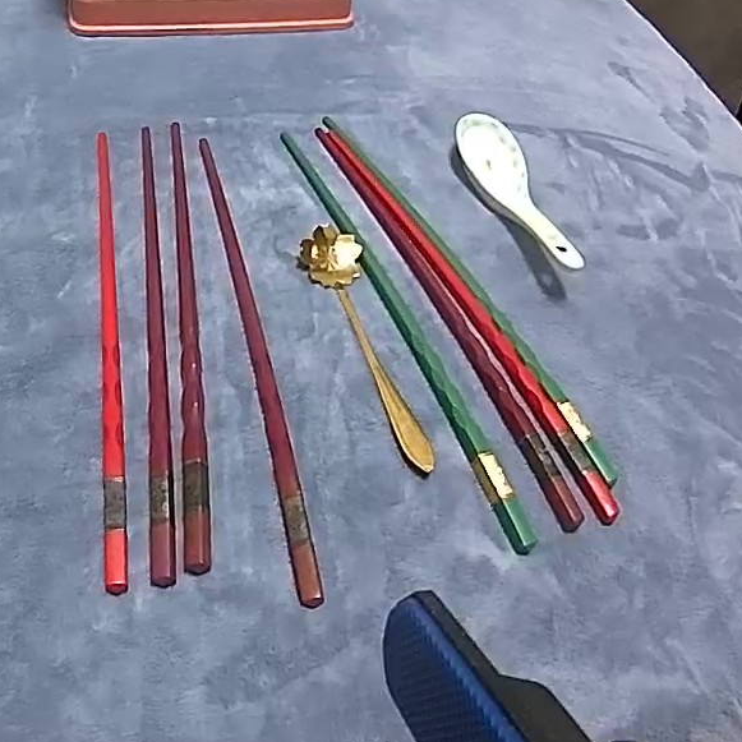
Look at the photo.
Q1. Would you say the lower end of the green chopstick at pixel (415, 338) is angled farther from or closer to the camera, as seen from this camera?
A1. Closer

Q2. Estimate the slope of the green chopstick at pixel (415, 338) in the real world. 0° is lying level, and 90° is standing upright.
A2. 0°

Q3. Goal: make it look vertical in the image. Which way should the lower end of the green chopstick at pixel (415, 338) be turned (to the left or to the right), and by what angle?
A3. Turn it 30° left

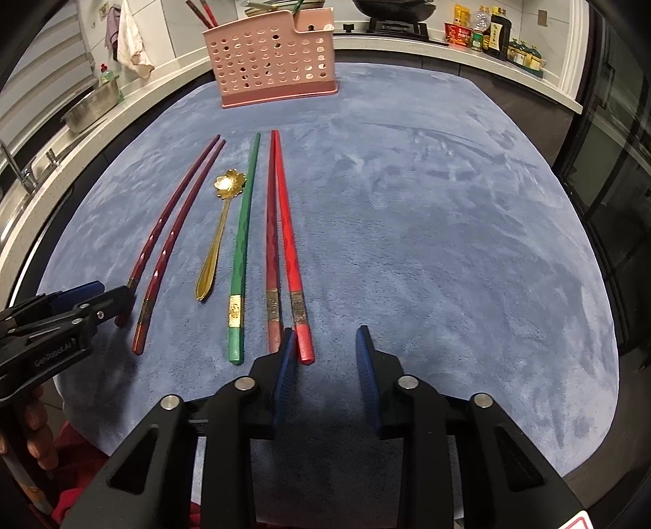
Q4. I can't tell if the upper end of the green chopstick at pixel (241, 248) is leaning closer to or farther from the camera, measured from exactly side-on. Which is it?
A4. Farther

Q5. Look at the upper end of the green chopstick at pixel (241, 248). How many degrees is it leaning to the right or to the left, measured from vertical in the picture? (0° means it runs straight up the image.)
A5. 5° right

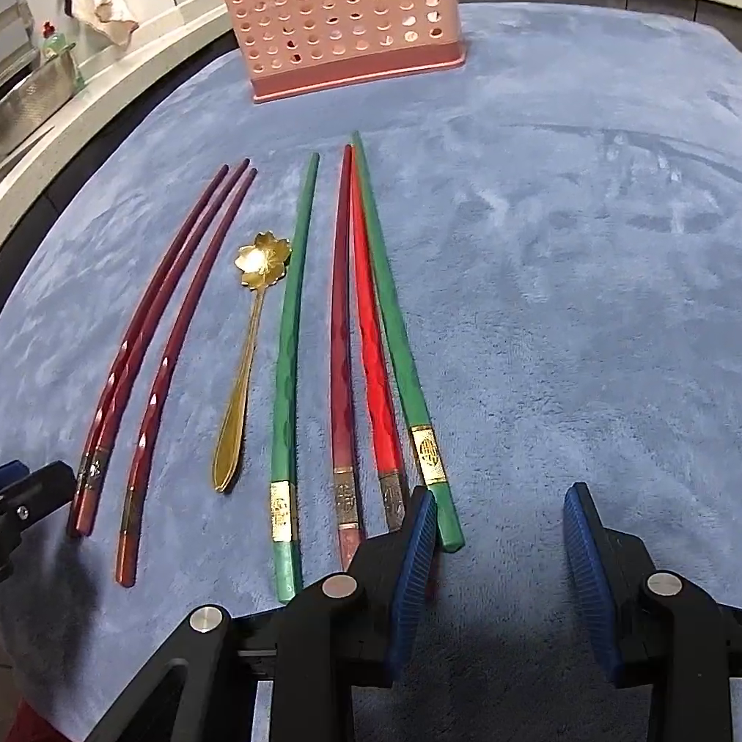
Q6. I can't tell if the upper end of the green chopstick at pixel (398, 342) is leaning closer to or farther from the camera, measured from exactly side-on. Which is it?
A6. Farther

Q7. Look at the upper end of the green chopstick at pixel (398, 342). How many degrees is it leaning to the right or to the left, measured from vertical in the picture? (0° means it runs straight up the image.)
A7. 13° left

